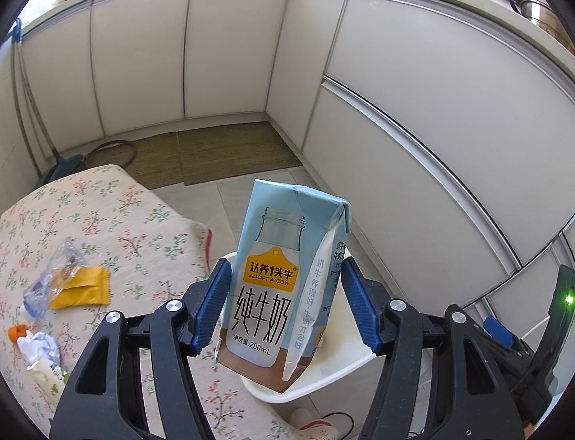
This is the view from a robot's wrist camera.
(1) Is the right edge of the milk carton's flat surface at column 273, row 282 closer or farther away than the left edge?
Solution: closer
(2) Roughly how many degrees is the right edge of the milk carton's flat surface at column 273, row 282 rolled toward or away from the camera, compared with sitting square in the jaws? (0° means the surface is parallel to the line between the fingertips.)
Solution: 14° toward the camera
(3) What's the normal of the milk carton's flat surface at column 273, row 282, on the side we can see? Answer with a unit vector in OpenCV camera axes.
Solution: (-0.22, -0.21, -0.95)
